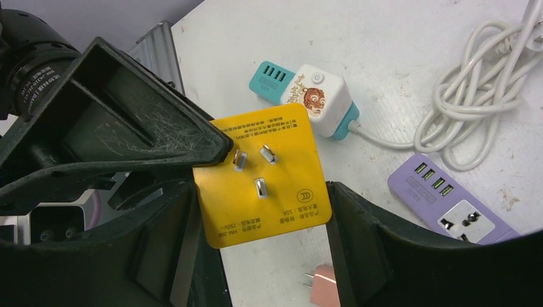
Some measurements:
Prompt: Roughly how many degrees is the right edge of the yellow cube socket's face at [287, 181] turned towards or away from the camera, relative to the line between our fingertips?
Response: 2° away from the camera

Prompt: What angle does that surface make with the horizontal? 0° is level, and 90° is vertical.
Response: 30°

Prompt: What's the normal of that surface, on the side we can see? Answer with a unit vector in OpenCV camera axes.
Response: [0.04, -0.15, -0.99]

